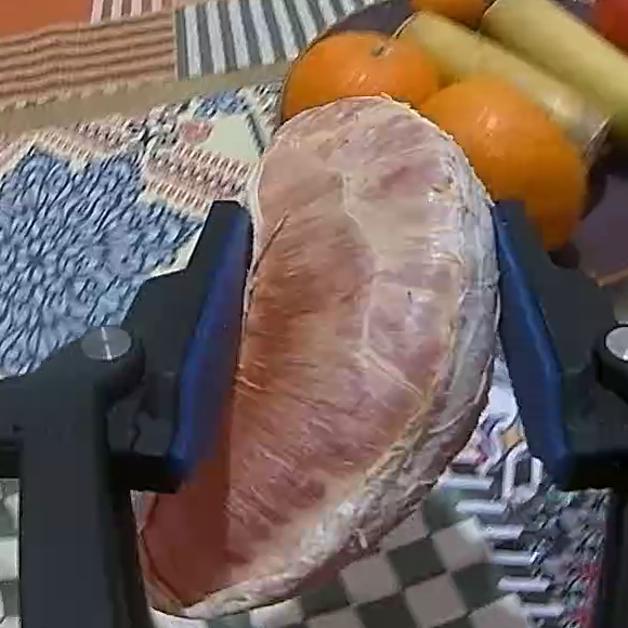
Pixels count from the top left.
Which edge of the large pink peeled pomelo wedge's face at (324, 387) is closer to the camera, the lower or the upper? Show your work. Normal (right, down, forward): (-0.39, -0.36, -0.85)
Result: lower
